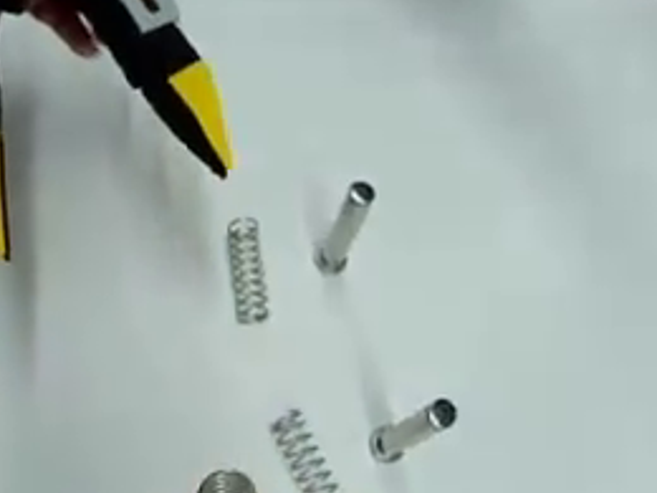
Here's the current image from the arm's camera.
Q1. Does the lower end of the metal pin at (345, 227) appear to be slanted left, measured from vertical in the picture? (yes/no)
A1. Yes.

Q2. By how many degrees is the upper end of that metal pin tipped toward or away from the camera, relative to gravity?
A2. Toward by 1°.

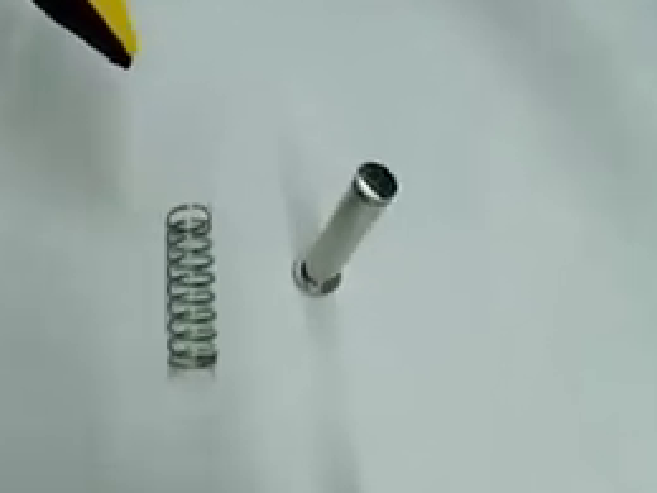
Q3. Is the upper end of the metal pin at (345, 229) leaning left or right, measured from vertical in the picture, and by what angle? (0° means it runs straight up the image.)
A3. Right by 34°.

